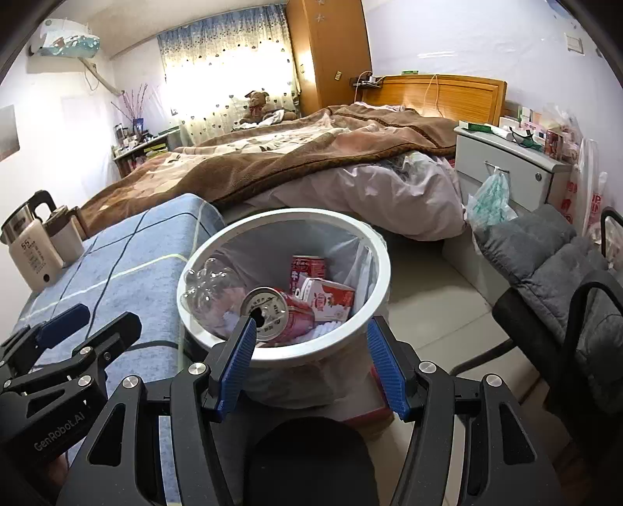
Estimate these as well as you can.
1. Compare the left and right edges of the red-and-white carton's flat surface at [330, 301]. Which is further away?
right
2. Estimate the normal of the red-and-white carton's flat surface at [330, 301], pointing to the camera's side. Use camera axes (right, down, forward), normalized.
x=0.37, y=-0.23, z=-0.90
